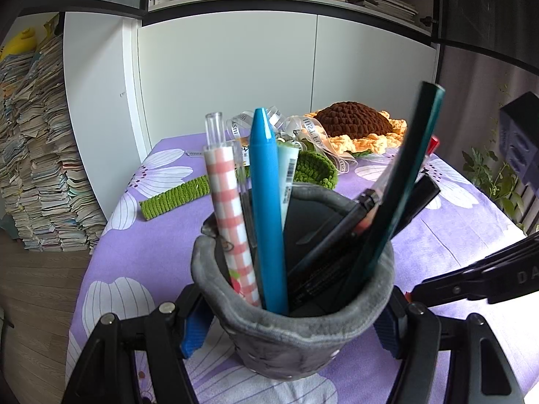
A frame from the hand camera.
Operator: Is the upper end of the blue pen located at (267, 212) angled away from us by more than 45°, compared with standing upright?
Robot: No.
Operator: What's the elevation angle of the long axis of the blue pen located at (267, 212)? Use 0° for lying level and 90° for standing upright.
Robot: 67°.
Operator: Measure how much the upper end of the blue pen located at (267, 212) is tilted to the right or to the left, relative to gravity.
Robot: 3° left.
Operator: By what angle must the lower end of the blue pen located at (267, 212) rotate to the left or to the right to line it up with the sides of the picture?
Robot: Turn it 4° left.
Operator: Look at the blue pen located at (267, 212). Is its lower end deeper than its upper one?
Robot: Yes.
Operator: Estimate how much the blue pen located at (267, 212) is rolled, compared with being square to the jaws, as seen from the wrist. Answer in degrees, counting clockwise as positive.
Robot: -2
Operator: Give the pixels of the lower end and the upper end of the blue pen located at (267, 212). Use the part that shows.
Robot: (277, 315) and (262, 108)
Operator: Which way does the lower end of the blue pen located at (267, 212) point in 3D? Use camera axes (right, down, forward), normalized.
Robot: x=0.06, y=0.97, z=0.24
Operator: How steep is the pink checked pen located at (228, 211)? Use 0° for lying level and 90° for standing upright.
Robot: 64°.
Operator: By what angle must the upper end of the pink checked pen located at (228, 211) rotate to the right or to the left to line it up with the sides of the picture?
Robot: Turn it 11° right.
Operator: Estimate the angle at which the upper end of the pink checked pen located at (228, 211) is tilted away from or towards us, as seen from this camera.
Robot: 15° towards.
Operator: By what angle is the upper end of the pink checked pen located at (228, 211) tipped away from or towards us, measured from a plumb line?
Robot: 26° away.
